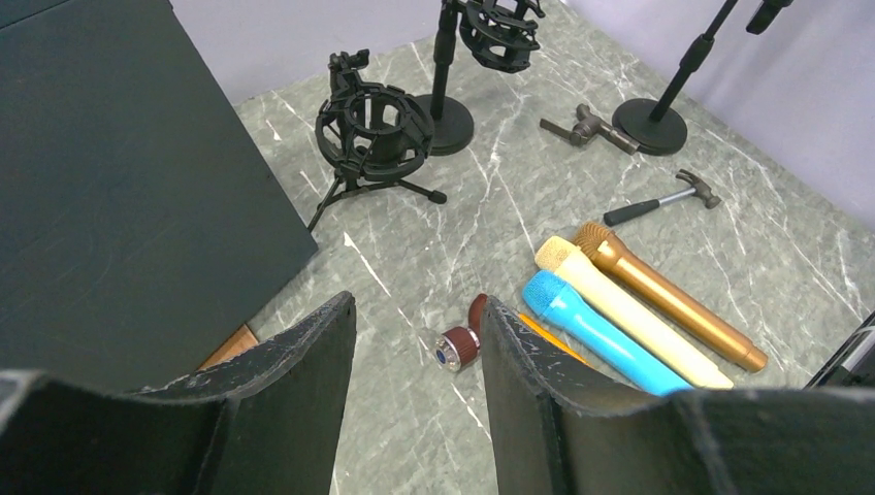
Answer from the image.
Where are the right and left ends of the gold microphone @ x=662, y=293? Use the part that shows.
x=762, y=368 and x=579, y=230
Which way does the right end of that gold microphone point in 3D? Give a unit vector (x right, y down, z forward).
x=0.77, y=0.62, z=-0.17
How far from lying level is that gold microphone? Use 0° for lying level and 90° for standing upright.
6 degrees
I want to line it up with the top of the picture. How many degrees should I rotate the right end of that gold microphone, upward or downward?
Turn it upward by 37 degrees
